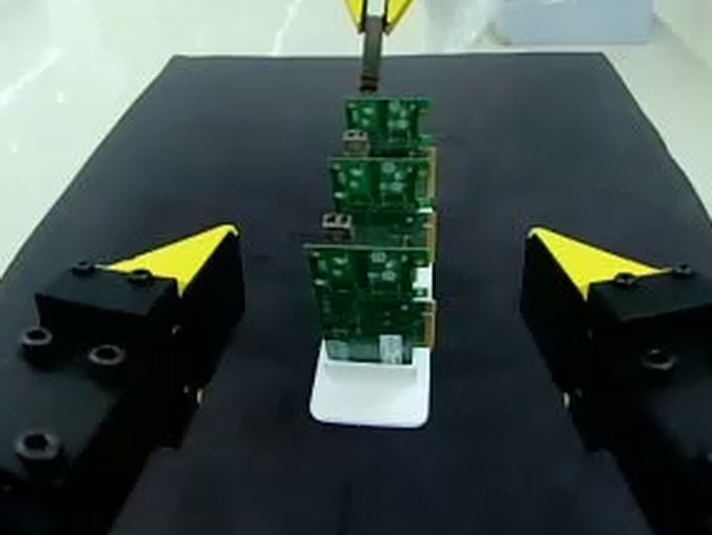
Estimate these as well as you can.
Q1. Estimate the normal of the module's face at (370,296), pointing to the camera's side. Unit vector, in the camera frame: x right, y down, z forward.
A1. [-0.10, 0.73, -0.67]

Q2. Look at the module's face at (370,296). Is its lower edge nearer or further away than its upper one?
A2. further away

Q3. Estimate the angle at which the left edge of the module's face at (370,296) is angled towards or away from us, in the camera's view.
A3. 7 degrees away from us

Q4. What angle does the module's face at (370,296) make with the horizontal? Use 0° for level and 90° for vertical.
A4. 89 degrees

